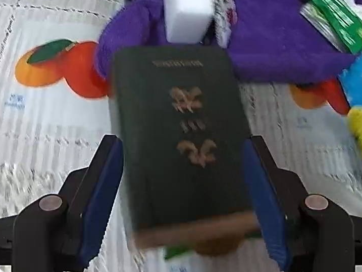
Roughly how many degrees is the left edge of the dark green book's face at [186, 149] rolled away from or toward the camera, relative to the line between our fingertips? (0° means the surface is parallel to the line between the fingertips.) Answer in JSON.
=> {"direction": "toward", "degrees": 12}
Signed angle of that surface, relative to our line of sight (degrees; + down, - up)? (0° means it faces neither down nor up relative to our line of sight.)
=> -19
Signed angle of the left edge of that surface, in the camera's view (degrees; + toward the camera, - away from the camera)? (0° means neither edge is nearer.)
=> 15
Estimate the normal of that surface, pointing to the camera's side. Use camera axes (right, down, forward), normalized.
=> [0.23, -0.35, -0.91]
